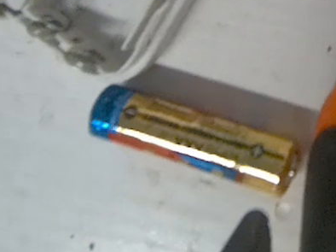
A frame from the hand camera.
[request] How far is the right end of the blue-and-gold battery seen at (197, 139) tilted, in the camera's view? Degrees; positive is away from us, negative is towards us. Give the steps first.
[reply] Ends: right (294, 171); left (93, 105)
Axis, left to right (right, down, forward): (0.88, 0.32, -0.35)
Result: -18
